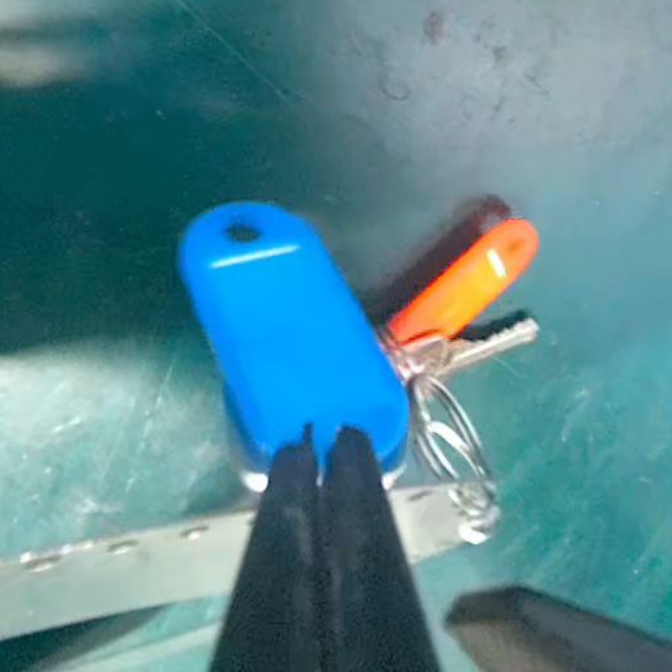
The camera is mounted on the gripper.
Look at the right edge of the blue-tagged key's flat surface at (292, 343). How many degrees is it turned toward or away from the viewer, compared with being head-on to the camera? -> Away by 4 degrees
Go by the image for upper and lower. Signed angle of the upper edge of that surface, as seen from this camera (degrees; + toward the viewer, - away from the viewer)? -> -51
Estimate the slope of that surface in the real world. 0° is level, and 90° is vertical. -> 87 degrees
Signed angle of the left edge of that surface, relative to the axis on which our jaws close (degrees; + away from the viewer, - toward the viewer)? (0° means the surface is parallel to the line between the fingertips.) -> -3
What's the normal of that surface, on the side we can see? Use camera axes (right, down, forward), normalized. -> x=0.07, y=-0.78, z=-0.62
